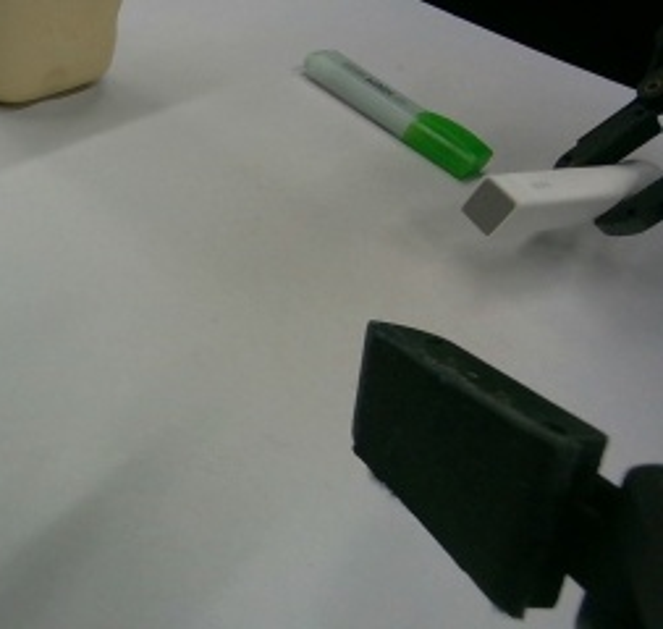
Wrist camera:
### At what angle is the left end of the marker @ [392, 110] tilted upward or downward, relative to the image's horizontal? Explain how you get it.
Ends: left [305, 58]; right [484, 166]
Result: 31 deg up

